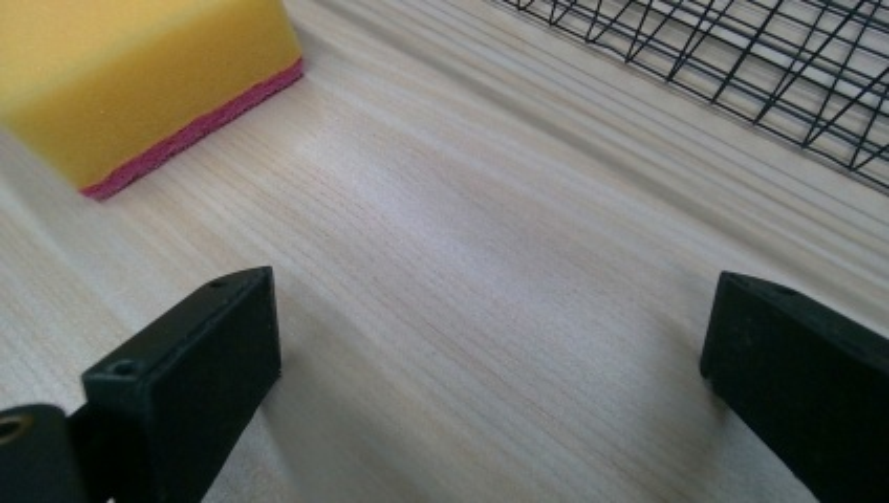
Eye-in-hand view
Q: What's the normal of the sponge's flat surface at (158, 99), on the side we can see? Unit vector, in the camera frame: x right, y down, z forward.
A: (0.71, 0.58, -0.40)
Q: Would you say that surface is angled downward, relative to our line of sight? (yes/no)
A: yes
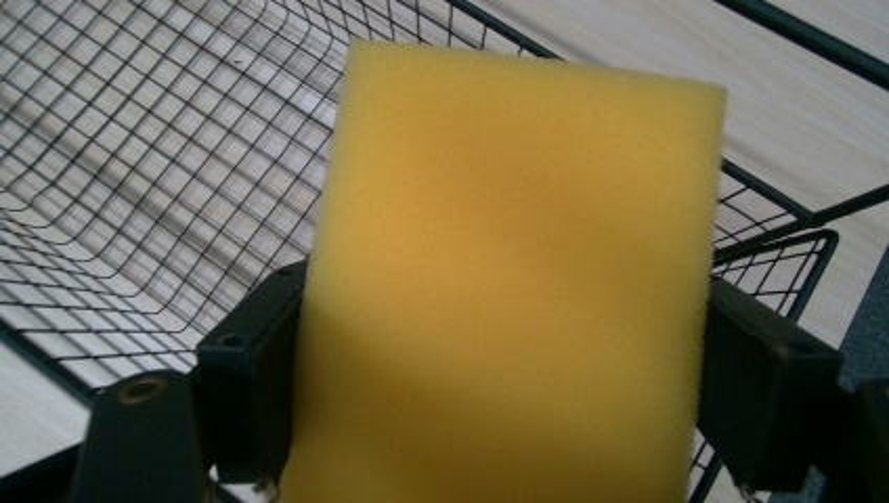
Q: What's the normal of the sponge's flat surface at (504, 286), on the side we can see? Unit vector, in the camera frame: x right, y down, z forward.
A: (-0.04, -0.07, -1.00)
